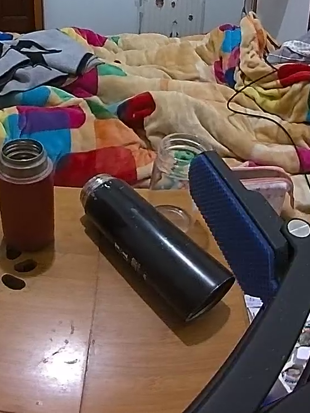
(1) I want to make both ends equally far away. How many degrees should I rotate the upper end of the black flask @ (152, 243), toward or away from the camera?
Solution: turn it 29° toward the camera
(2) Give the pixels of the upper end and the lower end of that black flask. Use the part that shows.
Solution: (90, 179) and (214, 305)
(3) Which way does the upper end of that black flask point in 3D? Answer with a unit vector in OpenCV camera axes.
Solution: [-0.63, -0.59, 0.51]
